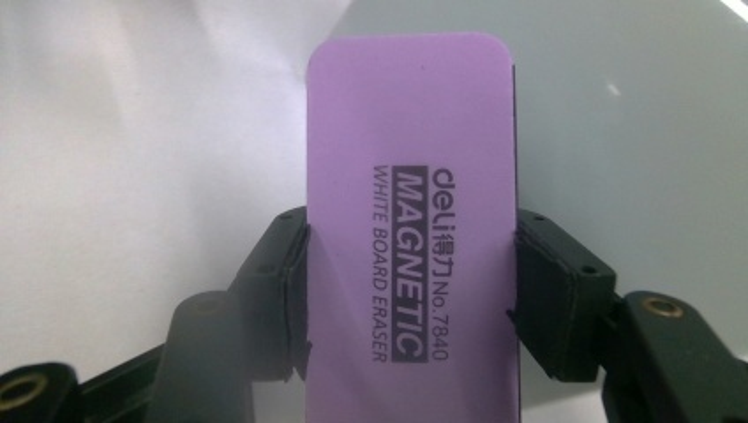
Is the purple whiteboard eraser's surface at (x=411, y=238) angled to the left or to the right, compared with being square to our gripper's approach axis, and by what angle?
4° left
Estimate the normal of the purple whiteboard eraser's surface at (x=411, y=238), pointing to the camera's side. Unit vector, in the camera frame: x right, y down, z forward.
x=-0.06, y=-0.05, z=-1.00
